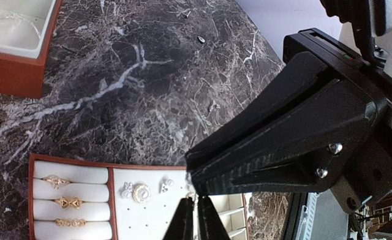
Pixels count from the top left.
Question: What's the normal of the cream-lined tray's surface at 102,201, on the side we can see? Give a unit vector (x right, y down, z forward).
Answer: (0.63, -0.31, -0.71)

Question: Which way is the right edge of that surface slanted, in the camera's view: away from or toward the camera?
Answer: away from the camera

